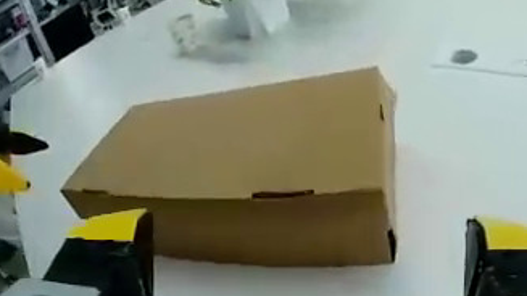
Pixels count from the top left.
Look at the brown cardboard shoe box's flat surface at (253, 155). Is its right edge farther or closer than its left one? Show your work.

Normal (right, down, forward): (-0.32, -0.76, -0.57)
Result: Closer

